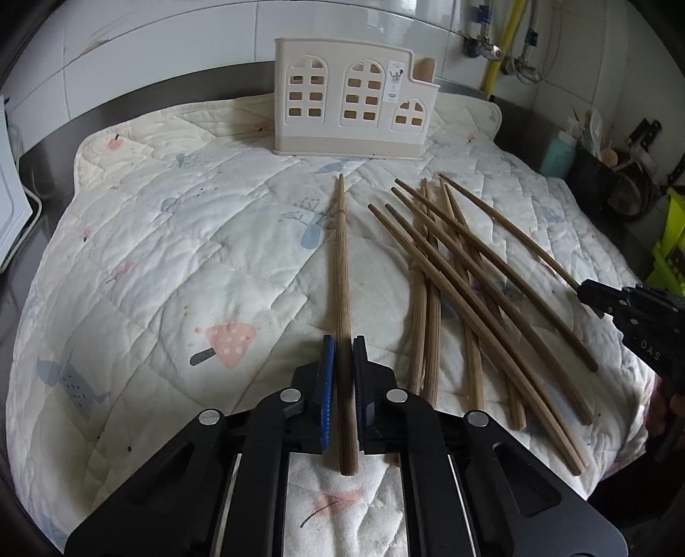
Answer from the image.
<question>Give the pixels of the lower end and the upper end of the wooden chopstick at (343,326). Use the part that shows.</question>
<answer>(347,475) and (340,174)</answer>
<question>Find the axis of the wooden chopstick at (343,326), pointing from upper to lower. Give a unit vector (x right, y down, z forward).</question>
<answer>[0.01, 0.73, -0.68]</answer>
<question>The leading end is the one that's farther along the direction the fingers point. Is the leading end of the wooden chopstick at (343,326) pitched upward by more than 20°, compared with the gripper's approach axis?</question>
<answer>Yes</answer>
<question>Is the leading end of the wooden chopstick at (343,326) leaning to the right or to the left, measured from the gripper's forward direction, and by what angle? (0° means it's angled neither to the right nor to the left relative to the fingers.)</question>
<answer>1° left</answer>
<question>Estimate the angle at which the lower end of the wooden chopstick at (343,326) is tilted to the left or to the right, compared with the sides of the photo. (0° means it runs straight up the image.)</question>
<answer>1° right</answer>
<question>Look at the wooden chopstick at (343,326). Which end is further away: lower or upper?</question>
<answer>Upper</answer>
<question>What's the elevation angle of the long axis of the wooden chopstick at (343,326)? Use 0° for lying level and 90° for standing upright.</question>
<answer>2°</answer>
